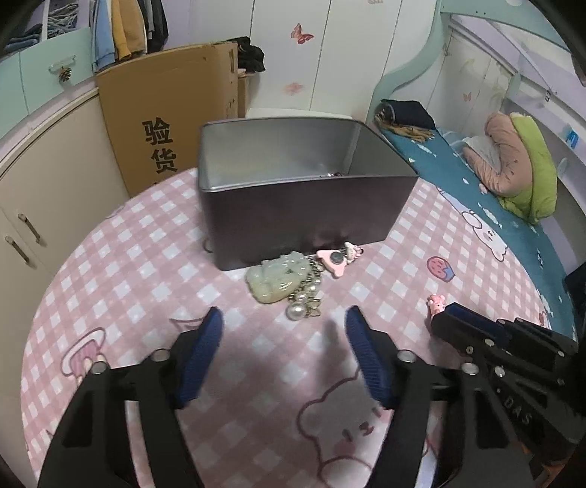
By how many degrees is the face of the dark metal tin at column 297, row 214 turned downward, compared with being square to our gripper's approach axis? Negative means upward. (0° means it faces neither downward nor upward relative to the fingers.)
38
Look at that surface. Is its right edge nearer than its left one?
no
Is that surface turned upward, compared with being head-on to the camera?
no
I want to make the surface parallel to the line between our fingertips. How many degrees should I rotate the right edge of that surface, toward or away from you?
turn it 16° toward me
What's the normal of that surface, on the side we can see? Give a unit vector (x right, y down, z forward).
(0.30, 0.75, -0.59)
